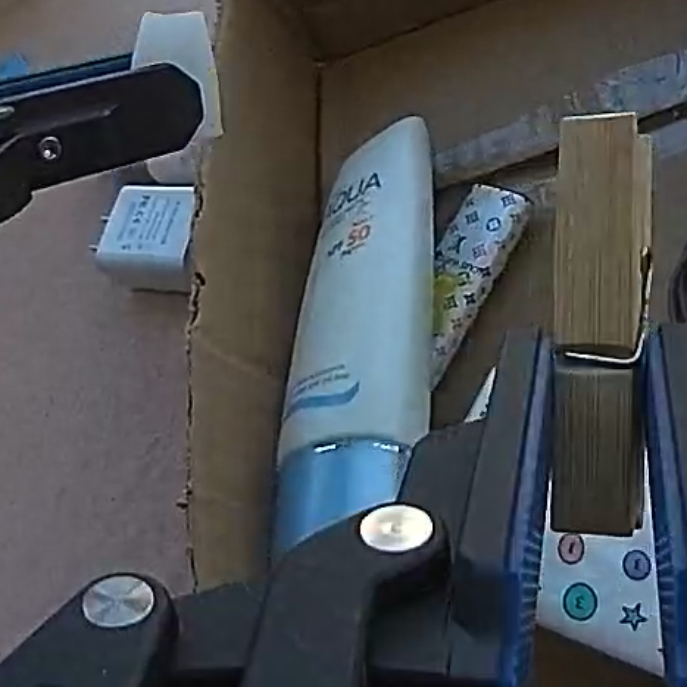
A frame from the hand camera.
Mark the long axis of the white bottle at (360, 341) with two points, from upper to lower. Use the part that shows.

(402, 113) and (326, 568)

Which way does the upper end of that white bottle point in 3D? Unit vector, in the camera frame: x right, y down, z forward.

[0.16, -0.84, 0.52]

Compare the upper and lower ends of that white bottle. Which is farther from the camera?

upper

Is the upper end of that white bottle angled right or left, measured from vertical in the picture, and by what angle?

9 deg right

